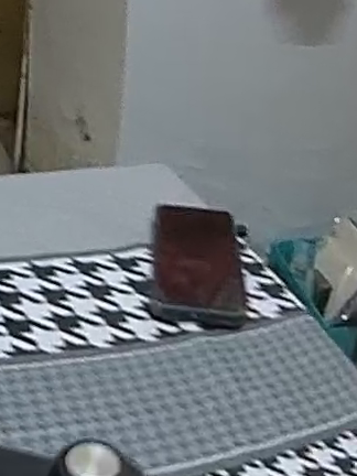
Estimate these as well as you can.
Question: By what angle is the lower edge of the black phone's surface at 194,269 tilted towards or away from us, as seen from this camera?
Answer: 59° towards

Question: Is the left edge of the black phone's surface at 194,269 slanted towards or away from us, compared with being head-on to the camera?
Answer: towards

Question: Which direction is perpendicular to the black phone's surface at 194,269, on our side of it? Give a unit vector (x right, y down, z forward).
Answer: [0.15, -0.87, -0.47]

